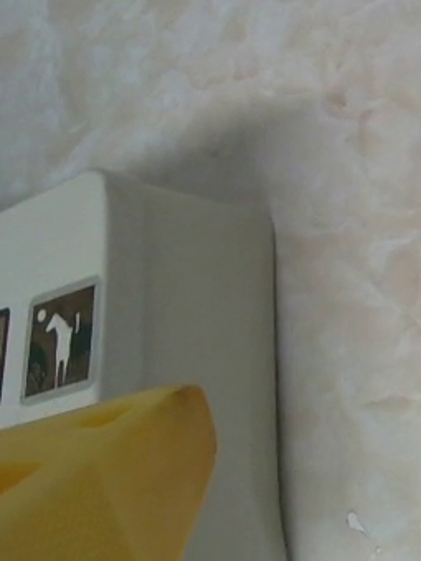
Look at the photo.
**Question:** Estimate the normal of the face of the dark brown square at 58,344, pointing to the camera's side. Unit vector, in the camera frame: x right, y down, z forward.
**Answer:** [-0.78, -0.13, -0.61]

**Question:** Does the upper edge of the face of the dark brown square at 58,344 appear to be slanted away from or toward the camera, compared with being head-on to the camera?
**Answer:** away

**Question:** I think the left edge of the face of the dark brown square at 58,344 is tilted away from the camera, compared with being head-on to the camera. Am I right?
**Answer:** yes

